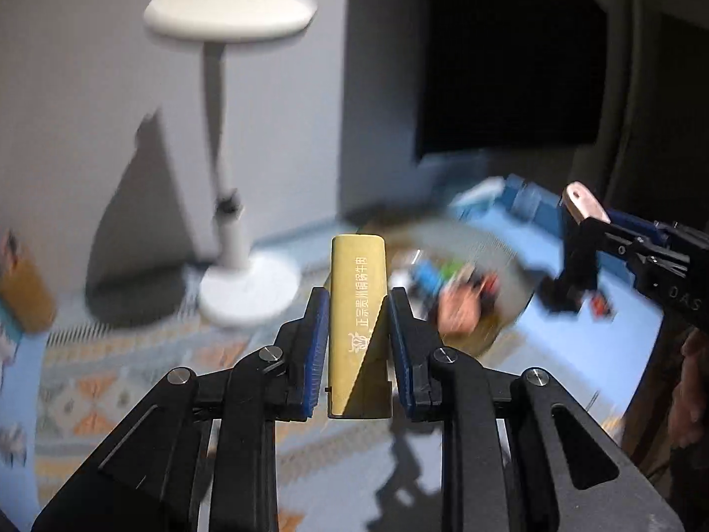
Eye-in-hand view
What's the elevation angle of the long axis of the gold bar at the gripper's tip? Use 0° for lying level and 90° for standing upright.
25°.
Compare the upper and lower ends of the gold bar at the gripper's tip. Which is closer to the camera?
Lower.
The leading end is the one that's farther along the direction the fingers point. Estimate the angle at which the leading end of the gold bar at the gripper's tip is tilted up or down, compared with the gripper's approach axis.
Up by 40°.
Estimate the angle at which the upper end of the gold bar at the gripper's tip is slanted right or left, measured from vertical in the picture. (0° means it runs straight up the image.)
0°.
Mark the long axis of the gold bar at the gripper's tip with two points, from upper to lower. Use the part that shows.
(x=359, y=233) and (x=358, y=419)
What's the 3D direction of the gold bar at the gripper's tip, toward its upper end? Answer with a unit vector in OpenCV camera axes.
(0.01, -0.90, 0.43)
